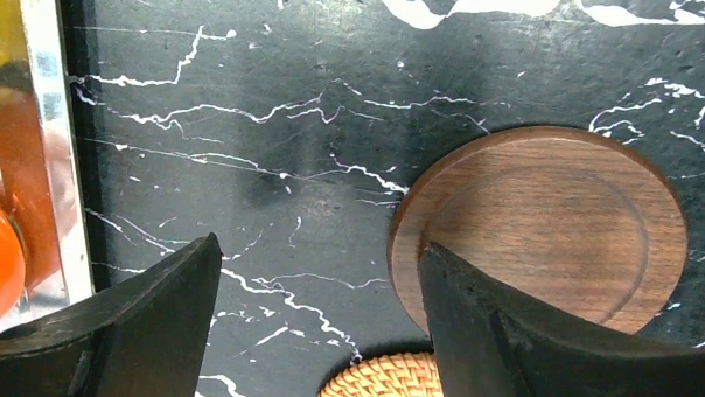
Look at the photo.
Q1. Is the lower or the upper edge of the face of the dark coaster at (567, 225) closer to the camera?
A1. upper

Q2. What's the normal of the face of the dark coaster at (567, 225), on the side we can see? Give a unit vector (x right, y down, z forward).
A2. [-0.12, 0.45, -0.88]

